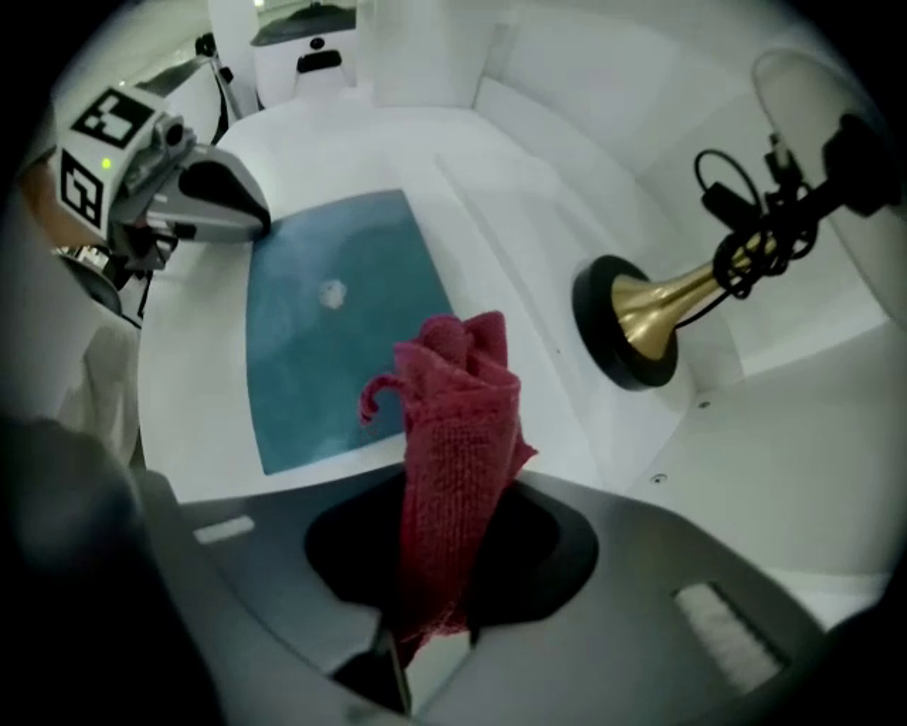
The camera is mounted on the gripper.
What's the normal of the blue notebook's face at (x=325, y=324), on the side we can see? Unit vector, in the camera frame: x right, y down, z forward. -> [0.16, -0.24, -0.96]
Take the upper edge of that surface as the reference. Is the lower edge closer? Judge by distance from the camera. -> Yep.
